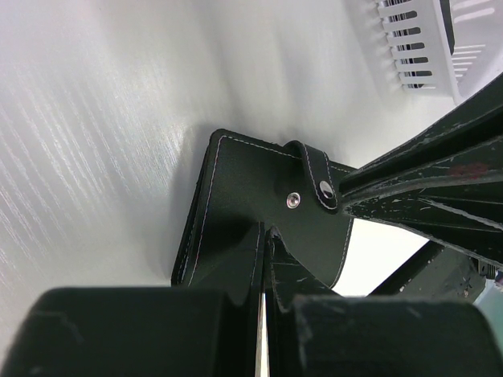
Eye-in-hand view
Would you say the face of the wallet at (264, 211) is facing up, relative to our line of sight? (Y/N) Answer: N
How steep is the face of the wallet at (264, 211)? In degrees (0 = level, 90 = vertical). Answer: 2°
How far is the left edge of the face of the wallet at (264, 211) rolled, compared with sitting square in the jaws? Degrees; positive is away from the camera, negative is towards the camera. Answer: -34
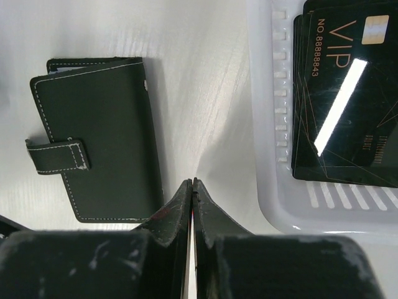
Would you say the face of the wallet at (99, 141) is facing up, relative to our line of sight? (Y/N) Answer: N
